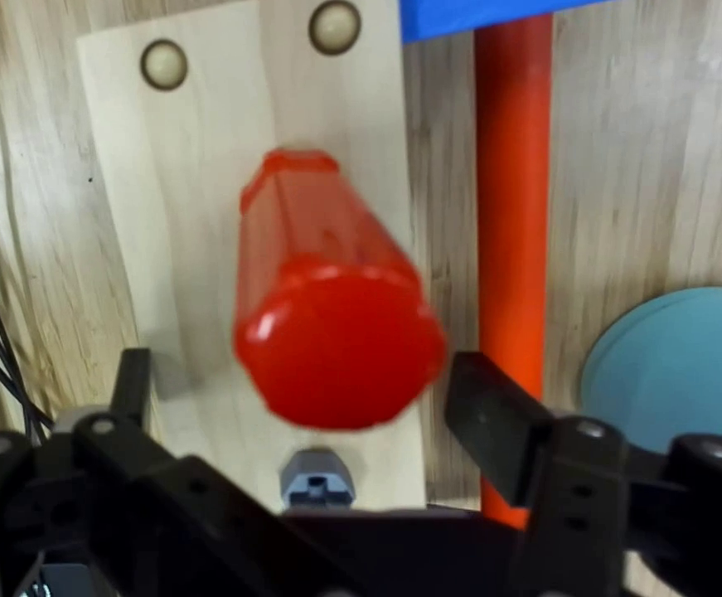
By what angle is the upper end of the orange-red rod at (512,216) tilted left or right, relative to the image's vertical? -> 0°
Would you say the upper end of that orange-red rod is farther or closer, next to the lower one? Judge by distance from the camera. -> closer
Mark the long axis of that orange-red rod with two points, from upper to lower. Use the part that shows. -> (512,21) and (512,397)
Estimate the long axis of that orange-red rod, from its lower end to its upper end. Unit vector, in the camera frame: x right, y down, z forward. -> [-0.08, -0.92, -0.37]
